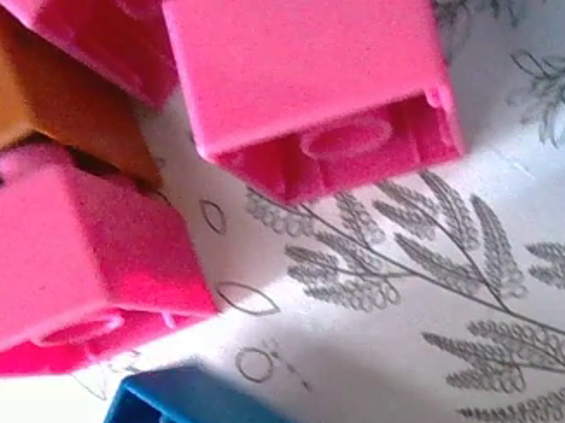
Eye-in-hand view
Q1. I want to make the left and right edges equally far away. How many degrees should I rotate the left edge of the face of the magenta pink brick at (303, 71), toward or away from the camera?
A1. turn it toward the camera by 19°

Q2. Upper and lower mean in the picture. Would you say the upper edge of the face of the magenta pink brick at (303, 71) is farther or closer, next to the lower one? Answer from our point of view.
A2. farther

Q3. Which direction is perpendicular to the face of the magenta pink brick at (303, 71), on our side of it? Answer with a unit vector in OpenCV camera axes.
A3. x=-0.34, y=-0.19, z=-0.92

